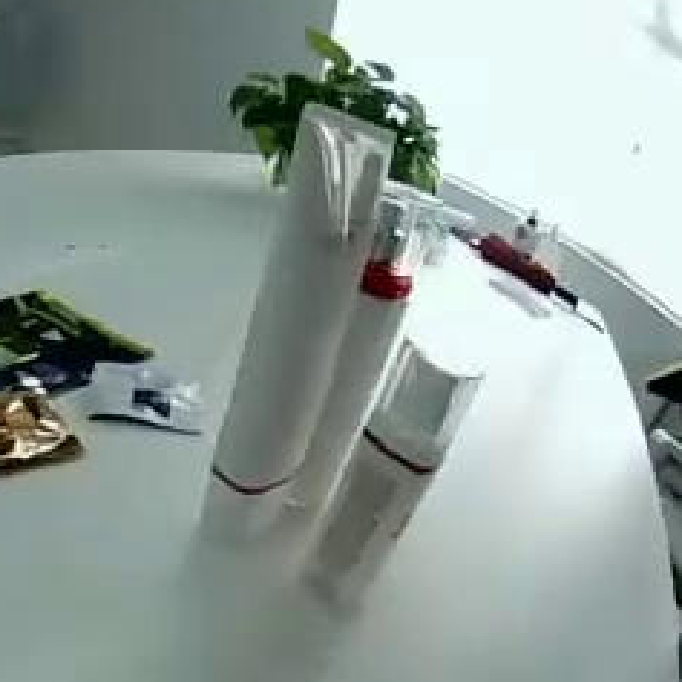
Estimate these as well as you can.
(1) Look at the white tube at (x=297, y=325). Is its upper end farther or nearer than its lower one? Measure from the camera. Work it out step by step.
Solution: Ends: upper (x=349, y=115); lower (x=232, y=539)
Axis, lower to upper (right, down, forward): x=0.32, y=-0.88, z=-0.35
Result: Nearer
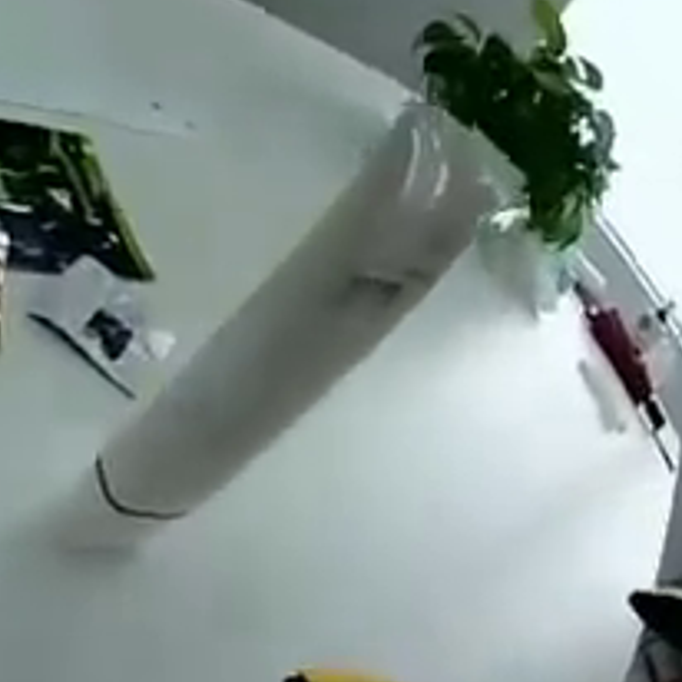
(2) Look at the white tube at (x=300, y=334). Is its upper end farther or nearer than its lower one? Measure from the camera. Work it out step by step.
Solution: Ends: upper (x=480, y=136); lower (x=101, y=519)
Axis, lower to upper (right, down, forward): x=0.68, y=-0.62, z=-0.39
Result: Nearer
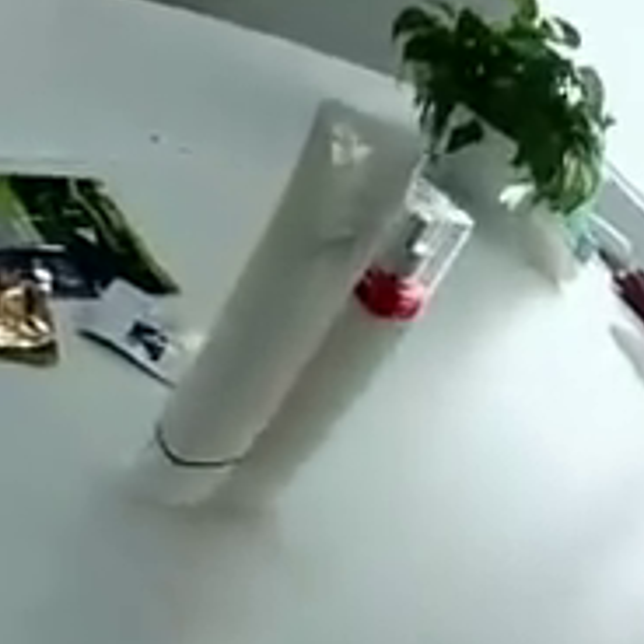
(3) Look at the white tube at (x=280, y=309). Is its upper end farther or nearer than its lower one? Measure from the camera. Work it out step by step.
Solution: Ends: upper (x=385, y=113); lower (x=158, y=499)
Axis, lower to upper (right, down, forward): x=0.51, y=-0.75, z=-0.42
Result: Nearer
